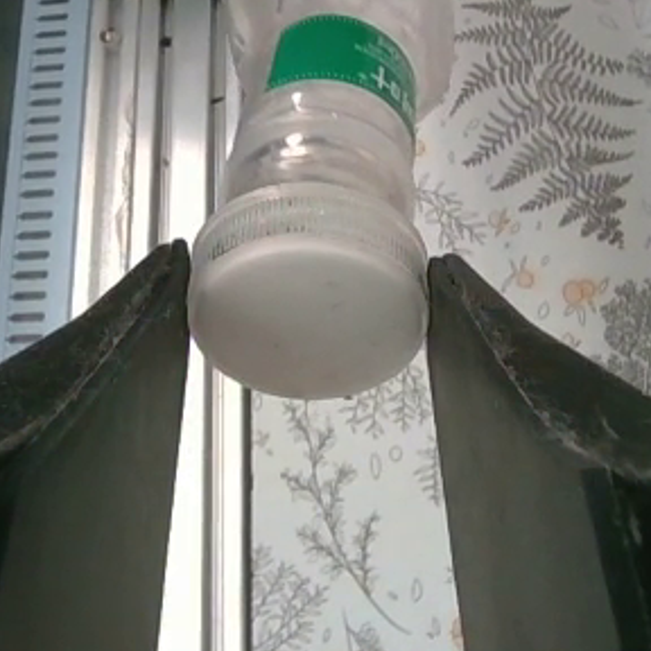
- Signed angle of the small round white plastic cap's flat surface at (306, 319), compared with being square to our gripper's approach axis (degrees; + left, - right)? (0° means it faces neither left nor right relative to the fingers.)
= 0
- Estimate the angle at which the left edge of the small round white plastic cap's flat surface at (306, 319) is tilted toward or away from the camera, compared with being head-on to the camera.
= Away by 1 degree
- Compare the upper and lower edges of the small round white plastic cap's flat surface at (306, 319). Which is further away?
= Lower
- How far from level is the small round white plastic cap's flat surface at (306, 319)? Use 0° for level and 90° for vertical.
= 53 degrees
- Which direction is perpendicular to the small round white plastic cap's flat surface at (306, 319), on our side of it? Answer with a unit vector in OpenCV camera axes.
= [0.01, 0.67, -0.74]
